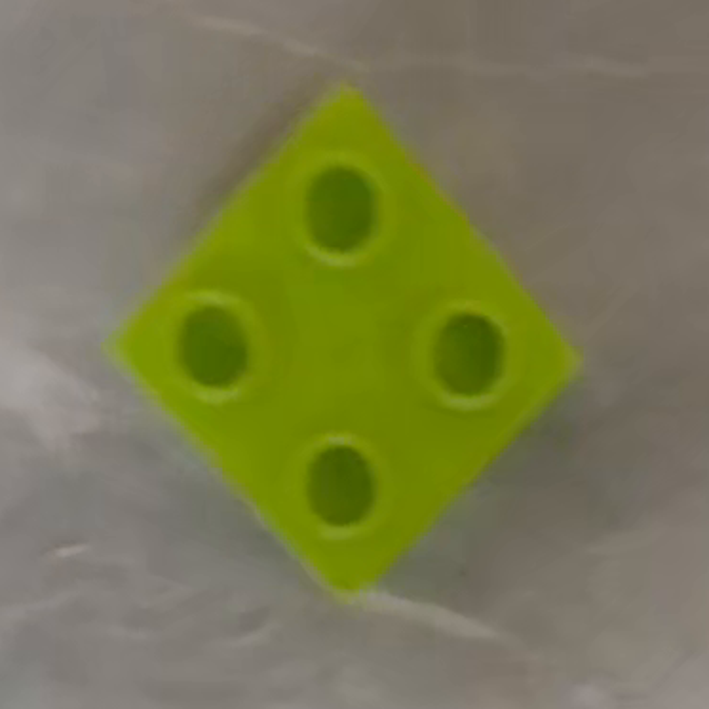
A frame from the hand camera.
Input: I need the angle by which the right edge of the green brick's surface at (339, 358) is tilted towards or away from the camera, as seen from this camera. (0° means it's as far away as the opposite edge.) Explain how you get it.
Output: Normal (right, down, forward): [-0.09, -0.03, -1.00]
Result: 6 degrees towards
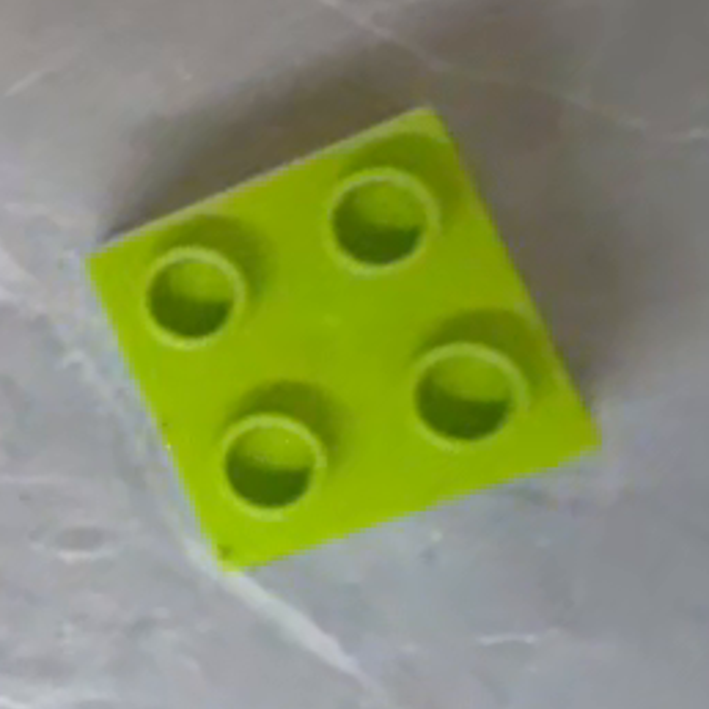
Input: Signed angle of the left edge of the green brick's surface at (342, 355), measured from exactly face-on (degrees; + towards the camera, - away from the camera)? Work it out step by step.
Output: Normal (right, down, forward): [0.04, 0.01, -1.00]
Result: 2
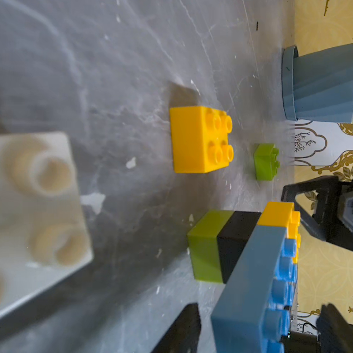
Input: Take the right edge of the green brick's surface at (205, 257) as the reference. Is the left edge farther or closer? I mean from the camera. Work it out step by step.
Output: Normal (right, down, forward): [-0.51, 0.31, -0.80]
Result: farther
